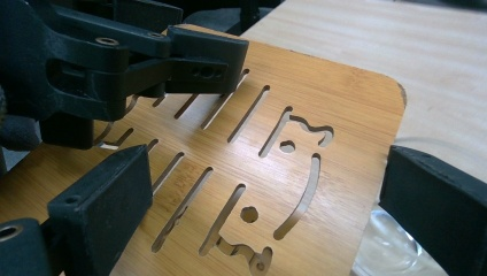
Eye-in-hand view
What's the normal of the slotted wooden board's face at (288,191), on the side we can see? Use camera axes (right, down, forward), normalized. (-0.15, -0.46, -0.88)
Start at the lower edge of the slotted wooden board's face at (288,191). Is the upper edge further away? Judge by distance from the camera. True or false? True
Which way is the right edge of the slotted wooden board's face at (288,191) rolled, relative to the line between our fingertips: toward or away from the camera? Toward
